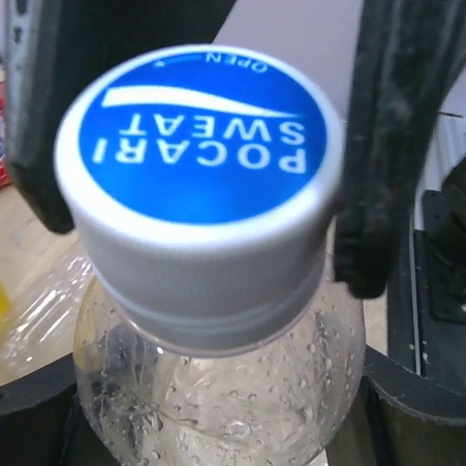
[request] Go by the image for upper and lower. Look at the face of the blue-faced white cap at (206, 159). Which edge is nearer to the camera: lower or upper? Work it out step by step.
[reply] Normal (right, down, forward): x=0.01, y=-0.49, z=-0.87
Result: the lower edge
